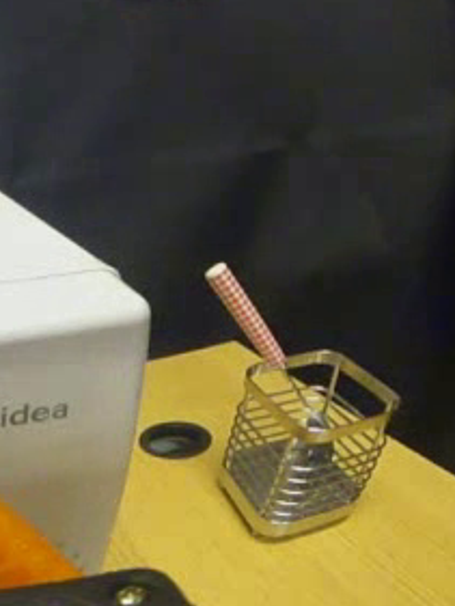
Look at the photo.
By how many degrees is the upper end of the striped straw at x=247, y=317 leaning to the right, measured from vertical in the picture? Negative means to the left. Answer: -34
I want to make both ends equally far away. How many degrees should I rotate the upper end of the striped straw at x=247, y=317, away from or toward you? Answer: turn it away from me by 30°
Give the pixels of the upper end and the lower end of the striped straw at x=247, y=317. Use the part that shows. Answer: x=212, y=266 and x=280, y=369
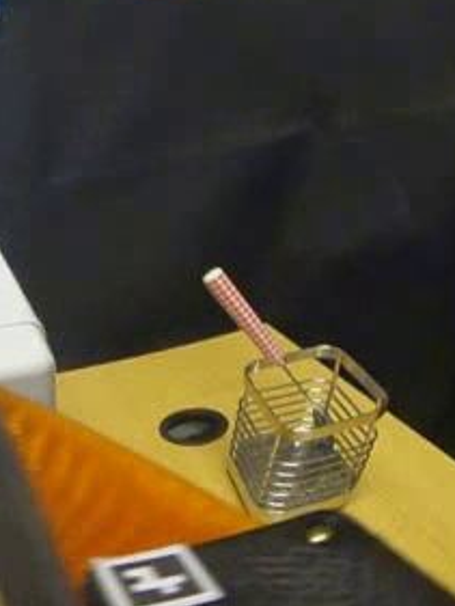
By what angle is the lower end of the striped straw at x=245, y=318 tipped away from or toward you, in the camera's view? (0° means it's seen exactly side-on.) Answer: away from me by 25°
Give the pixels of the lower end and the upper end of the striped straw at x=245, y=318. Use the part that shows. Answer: x=283, y=363 and x=206, y=273
